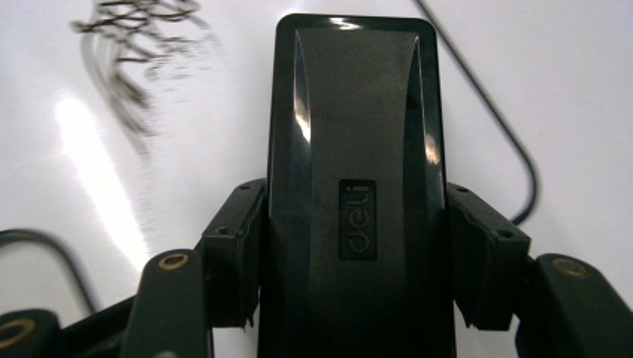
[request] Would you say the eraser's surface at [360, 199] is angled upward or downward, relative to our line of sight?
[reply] upward
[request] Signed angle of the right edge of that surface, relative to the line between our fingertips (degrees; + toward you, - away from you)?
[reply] 0
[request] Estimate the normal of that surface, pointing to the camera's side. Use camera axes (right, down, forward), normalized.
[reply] x=0.01, y=-0.20, z=-0.98
